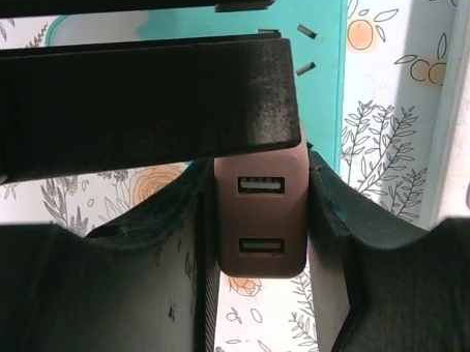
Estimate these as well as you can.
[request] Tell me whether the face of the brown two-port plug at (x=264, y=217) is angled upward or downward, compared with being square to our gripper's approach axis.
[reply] Up.
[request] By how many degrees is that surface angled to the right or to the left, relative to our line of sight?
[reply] Left by 1°.
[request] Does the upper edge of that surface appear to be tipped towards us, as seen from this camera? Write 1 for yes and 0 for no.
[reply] 1
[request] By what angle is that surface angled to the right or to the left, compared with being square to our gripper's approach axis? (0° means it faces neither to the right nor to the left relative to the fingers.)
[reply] 0°.
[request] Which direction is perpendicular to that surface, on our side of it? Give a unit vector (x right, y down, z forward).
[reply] [-0.08, 0.37, -0.92]
